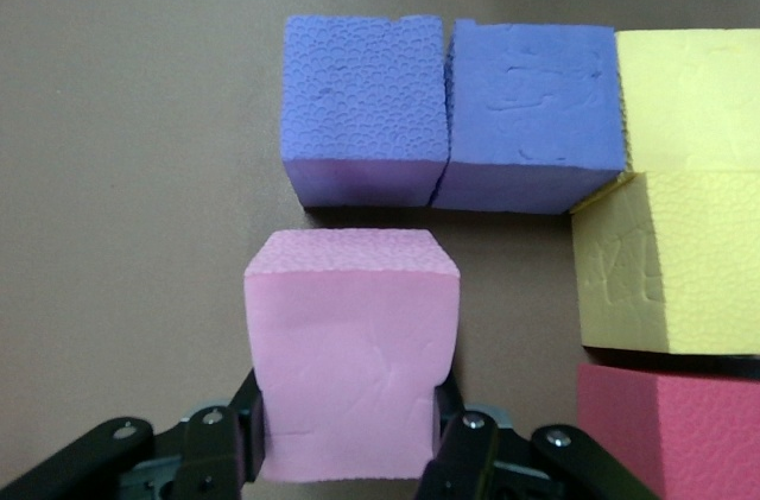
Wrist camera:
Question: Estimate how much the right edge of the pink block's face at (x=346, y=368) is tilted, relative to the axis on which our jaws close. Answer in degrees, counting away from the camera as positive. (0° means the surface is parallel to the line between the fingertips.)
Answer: 4

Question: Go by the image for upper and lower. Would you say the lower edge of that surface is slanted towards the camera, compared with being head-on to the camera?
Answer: no

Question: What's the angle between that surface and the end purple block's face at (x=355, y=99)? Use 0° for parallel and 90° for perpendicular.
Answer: 24 degrees

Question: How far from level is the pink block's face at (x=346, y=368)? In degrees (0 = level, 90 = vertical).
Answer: 24 degrees

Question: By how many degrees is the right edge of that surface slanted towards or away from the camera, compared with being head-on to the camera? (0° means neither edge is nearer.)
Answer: 0 degrees

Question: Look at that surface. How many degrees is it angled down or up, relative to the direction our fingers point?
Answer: 5 degrees down

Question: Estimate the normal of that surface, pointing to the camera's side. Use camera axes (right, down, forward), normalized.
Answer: (0.07, 0.23, -0.97)

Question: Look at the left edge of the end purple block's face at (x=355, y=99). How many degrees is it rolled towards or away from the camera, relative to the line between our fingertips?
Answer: 2 degrees towards

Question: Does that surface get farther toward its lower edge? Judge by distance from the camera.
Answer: no

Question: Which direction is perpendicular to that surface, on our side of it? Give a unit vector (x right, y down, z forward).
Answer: (0.01, -0.18, -0.98)

